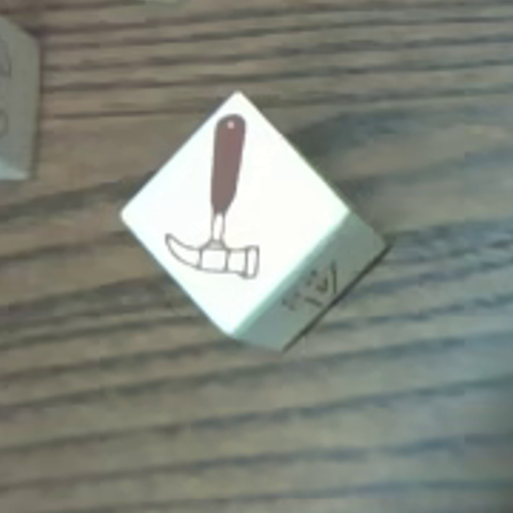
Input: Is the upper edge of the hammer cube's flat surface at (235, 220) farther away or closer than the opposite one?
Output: Farther away.
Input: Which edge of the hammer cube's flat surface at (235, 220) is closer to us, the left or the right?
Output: The right edge.
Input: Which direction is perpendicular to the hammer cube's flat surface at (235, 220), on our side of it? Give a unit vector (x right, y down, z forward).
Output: (-0.35, -0.18, -0.92)
